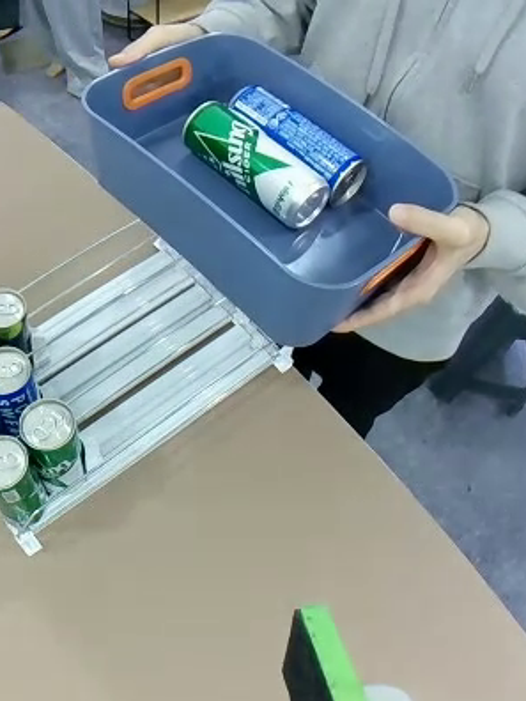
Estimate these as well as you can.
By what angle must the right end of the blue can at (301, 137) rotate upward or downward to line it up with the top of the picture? turn it up by 37 deg
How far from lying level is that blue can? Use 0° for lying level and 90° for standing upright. 3 deg
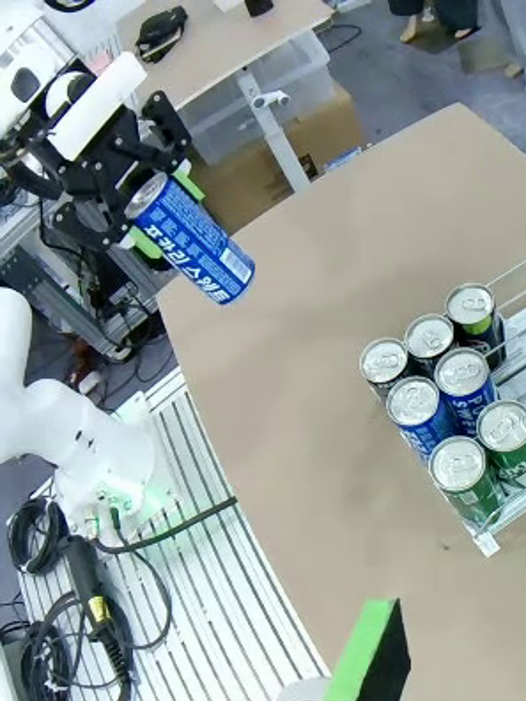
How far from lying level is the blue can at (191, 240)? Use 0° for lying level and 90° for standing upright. 75 deg
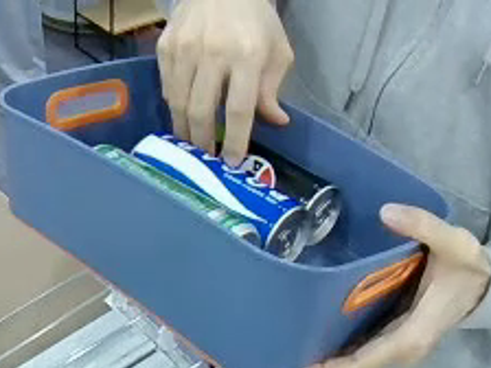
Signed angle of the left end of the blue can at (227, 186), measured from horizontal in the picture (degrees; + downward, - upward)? -30
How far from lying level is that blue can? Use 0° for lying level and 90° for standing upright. 3 deg
